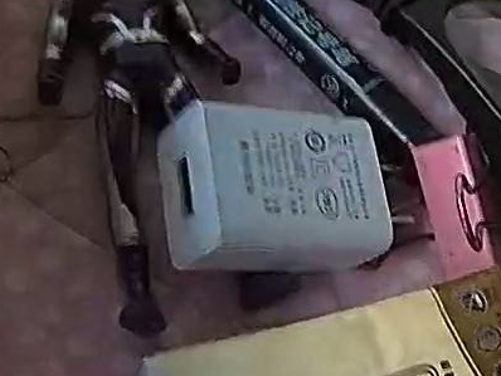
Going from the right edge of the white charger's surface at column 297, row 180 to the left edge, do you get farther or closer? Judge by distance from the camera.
Closer

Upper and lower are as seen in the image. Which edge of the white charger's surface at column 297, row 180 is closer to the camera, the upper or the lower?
The lower edge

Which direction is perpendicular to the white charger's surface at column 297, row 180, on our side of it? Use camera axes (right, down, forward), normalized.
[0.49, -0.34, -0.81]

